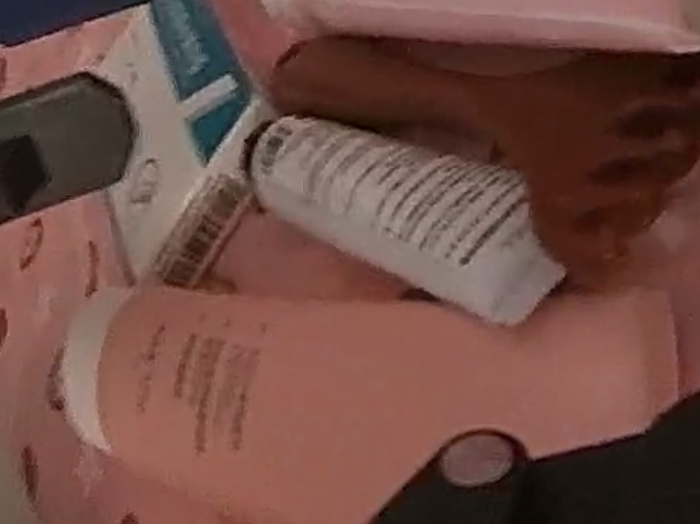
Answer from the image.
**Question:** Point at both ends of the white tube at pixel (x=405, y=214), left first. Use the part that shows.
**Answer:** (x=255, y=139) and (x=561, y=280)

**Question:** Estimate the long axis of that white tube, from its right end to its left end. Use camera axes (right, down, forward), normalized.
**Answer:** [-0.59, -0.28, 0.76]

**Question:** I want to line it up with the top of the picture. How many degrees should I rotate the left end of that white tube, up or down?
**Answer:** Turn it 25° down

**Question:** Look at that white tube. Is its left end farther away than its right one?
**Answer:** Yep

